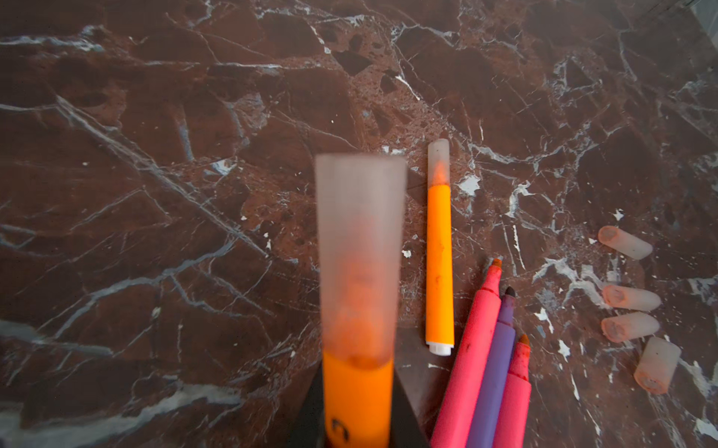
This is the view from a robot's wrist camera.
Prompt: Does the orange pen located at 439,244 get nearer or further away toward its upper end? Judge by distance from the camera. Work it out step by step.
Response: Ends: upper 437,139; lower 441,355
Axis, lower to upper (right, down, forward): (0.09, -0.93, 0.35)
Result: Further away

